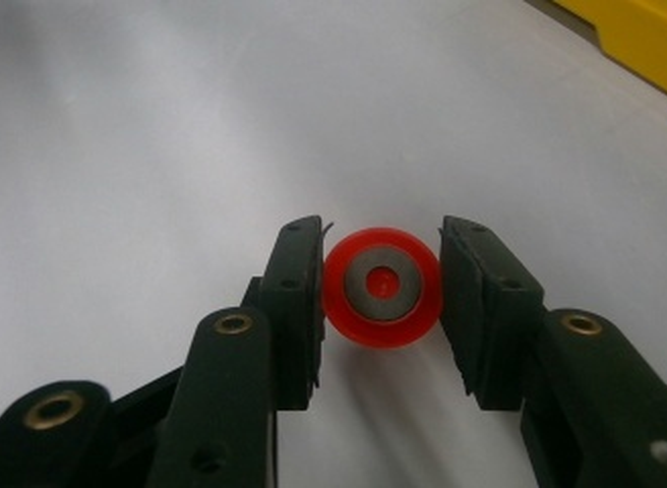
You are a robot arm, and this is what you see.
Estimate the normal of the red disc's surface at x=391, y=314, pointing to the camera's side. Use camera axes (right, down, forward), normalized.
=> (0.00, 0.00, -1.00)
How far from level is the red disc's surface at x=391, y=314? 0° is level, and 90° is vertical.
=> 31 degrees
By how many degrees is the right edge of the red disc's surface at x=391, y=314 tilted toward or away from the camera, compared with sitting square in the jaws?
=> Away from the camera by 2 degrees
